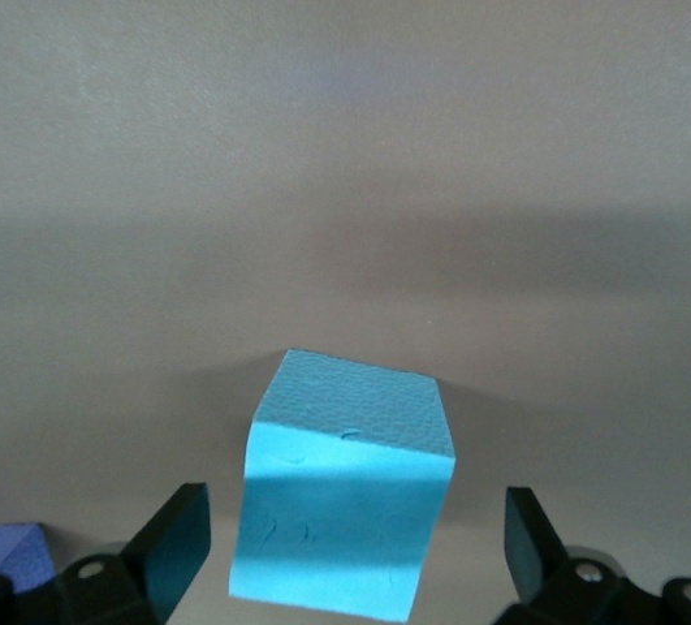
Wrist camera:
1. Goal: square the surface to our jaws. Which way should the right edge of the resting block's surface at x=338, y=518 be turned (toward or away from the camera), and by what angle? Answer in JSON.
{"turn": "toward", "degrees": 1}
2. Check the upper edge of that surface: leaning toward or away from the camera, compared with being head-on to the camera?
toward
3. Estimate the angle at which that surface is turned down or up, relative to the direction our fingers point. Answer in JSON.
{"direction": "down", "degrees": 9}
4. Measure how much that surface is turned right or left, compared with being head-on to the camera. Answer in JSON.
{"direction": "left", "degrees": 4}
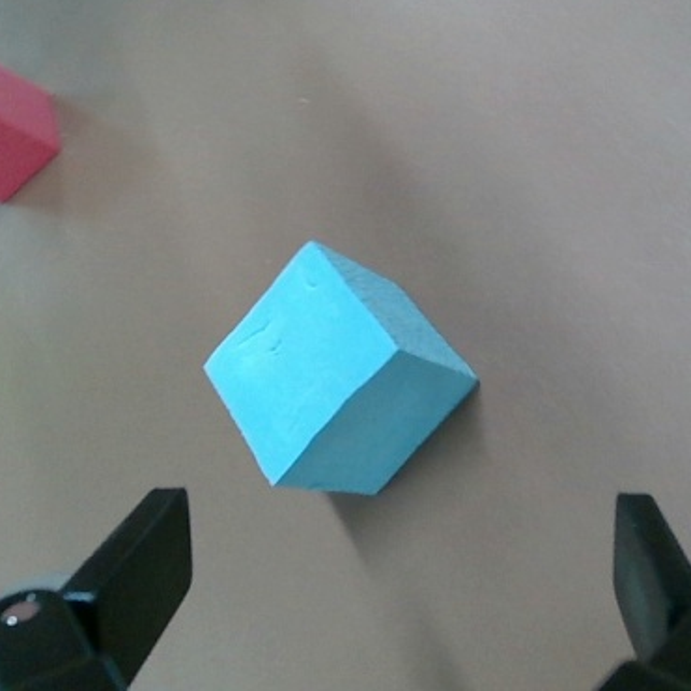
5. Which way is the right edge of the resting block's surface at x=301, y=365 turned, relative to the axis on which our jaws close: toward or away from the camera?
toward
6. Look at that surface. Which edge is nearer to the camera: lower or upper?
lower
